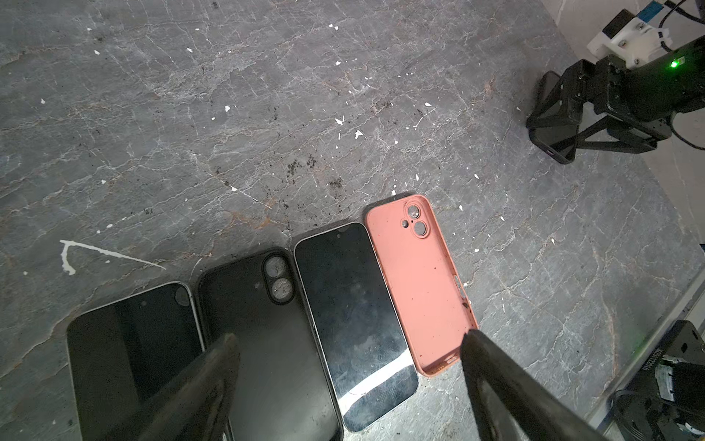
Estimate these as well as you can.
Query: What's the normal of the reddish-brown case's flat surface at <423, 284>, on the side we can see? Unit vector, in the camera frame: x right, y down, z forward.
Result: [0.28, -0.25, -0.93]
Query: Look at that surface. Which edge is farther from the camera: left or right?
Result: Right.
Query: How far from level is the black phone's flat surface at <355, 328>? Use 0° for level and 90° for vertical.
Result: 1 deg.
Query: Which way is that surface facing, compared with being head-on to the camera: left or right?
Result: Right.
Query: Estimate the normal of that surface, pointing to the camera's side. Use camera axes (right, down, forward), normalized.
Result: [0.29, -0.25, -0.92]
